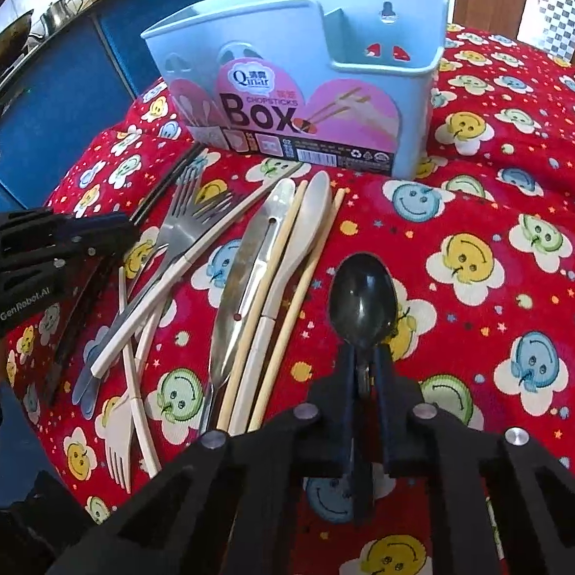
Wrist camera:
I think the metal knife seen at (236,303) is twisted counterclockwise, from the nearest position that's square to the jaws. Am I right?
no
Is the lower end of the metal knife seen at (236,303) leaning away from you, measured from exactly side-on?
no
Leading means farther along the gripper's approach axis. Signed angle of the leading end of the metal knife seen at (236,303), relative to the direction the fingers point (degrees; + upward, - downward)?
52
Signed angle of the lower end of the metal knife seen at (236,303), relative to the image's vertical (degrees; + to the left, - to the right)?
18
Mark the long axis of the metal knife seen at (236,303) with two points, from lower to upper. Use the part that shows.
(203,433) and (284,176)
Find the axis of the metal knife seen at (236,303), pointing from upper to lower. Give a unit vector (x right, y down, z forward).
x=-0.27, y=0.91, z=-0.30
